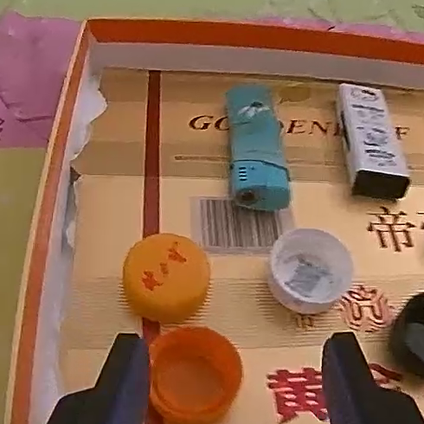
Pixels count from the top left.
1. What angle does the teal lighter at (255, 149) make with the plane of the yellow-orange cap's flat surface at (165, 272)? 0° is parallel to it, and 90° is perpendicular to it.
15 deg
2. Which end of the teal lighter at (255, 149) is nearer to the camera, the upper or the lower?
lower
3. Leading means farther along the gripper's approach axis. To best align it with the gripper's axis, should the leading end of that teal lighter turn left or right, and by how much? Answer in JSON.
{"turn": "right", "degrees": 3}
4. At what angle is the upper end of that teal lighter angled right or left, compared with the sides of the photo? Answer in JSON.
{"direction": "left", "degrees": 8}
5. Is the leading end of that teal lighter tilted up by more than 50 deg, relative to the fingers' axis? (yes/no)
no
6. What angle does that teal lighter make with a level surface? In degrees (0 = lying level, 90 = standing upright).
5 deg
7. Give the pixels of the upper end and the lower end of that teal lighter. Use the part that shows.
(245, 83) and (263, 215)
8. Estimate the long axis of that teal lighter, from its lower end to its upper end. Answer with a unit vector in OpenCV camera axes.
[-0.02, -0.69, 0.73]
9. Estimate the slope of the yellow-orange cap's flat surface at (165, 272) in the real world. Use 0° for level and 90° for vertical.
11 deg
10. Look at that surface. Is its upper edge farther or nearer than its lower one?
farther
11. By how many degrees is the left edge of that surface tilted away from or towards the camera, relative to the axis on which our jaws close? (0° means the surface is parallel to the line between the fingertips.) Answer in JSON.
{"direction": "towards", "degrees": 10}
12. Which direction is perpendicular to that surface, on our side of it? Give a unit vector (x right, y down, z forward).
[0.14, -0.51, -0.85]
